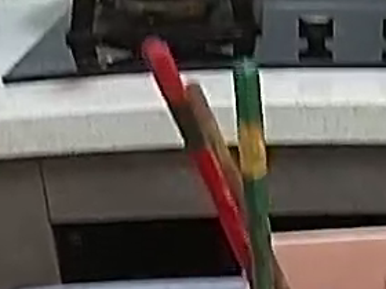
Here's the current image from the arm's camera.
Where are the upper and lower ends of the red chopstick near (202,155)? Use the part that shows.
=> (149,38) and (255,273)
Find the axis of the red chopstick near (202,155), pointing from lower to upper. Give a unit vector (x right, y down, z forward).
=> [-0.39, -0.87, -0.30]
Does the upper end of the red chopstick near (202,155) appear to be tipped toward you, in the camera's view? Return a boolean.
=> true
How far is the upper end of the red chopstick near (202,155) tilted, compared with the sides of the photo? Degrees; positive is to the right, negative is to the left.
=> -24
